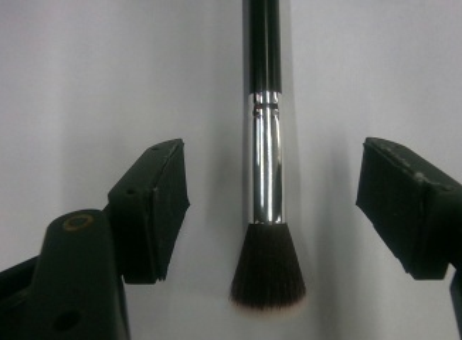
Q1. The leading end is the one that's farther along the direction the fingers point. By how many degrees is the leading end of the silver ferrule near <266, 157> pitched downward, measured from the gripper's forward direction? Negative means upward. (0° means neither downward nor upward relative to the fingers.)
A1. -64

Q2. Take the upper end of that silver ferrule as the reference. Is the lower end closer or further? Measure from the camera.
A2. closer

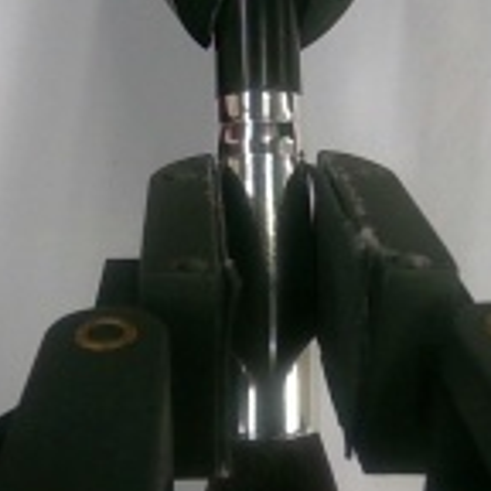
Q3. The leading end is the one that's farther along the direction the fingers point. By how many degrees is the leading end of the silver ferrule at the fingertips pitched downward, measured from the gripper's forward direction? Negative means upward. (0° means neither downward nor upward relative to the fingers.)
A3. -74

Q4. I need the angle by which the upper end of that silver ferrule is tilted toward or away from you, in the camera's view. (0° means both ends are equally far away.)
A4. 4° toward me

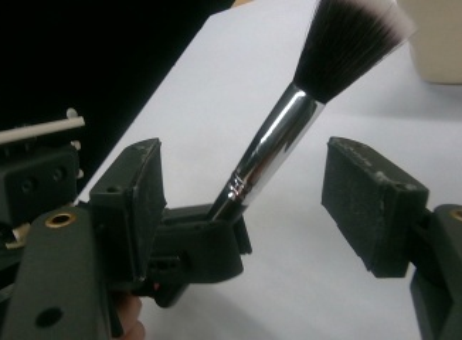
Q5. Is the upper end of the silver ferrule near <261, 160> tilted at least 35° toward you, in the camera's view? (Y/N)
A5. N

